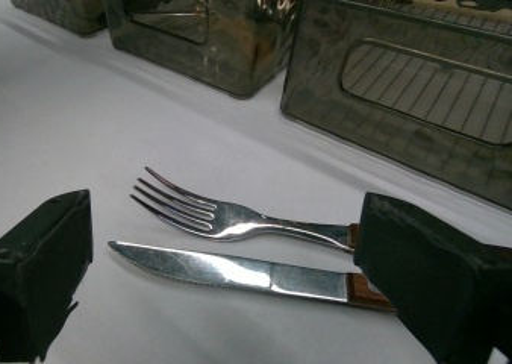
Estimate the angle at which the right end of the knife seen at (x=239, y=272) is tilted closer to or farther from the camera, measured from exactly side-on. 0 degrees.
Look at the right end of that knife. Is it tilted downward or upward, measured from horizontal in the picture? Down.
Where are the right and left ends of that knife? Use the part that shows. (x=393, y=295) and (x=106, y=252)
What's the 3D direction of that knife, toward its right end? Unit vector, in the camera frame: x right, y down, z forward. (0.99, 0.10, 0.01)
